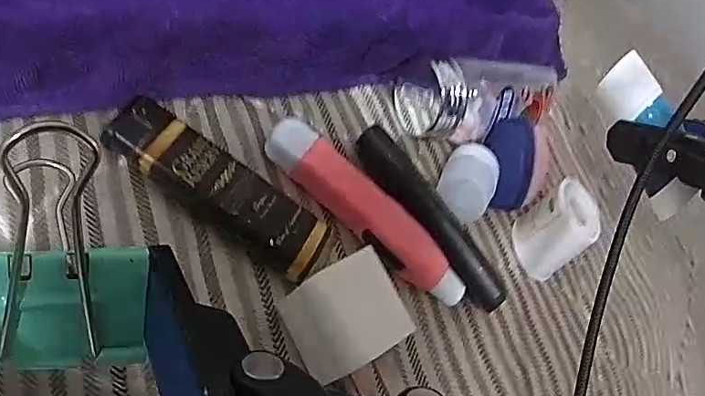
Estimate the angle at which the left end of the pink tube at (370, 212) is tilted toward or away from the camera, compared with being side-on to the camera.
6° toward the camera
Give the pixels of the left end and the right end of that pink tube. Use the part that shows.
(273, 128) and (462, 299)
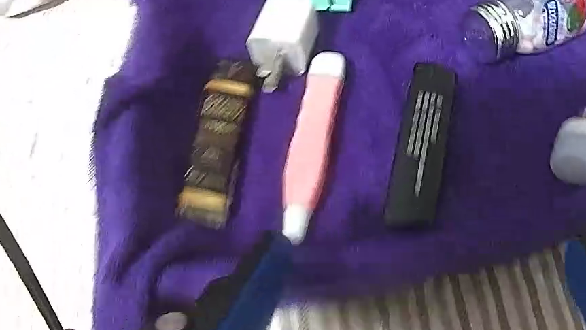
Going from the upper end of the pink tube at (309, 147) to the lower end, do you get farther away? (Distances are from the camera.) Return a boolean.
false
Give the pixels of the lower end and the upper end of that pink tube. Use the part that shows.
(291, 243) and (331, 51)
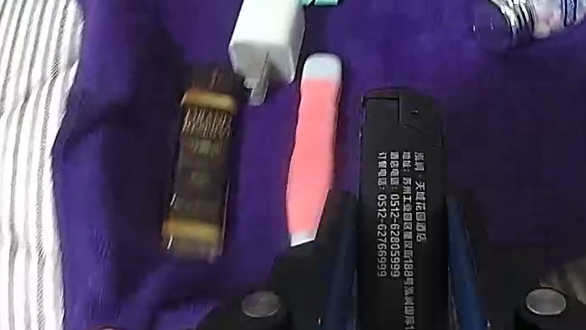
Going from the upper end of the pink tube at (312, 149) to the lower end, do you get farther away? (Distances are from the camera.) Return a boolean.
false
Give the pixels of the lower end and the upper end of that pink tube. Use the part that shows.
(301, 245) and (326, 53)
